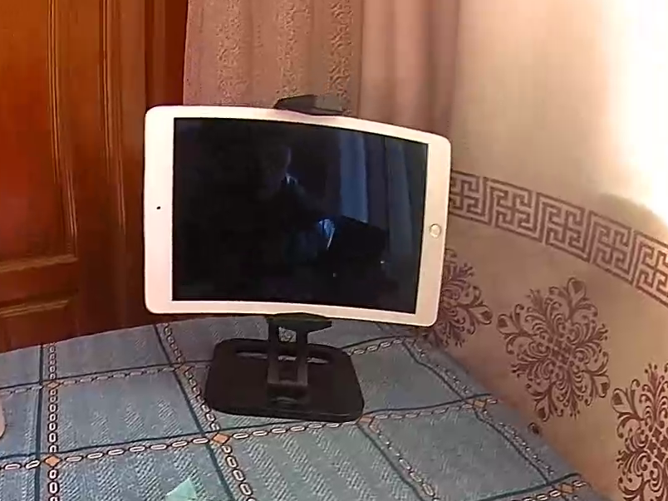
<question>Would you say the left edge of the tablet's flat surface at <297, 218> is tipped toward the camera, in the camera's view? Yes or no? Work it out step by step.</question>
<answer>Normal (right, down, forward): x=0.25, y=0.05, z=-0.97
Result: Yes.</answer>
